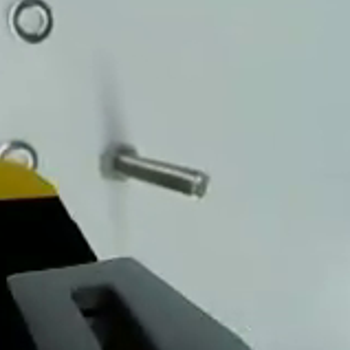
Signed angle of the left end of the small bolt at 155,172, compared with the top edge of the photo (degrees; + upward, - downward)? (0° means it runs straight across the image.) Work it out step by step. Ends: left 101,156; right 208,186
Result: 16
